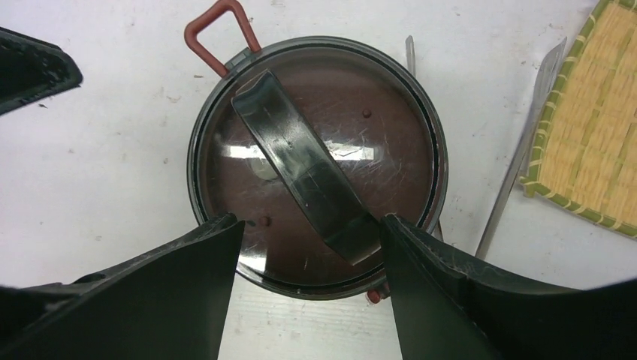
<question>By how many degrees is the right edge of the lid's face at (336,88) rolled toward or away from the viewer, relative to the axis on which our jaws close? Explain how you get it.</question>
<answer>Normal (right, down, forward): x=-0.13, y=0.00, z=-0.99
Line between the fingertips: x=1.00, y=0.00, z=0.01
Result: toward by 8°</answer>
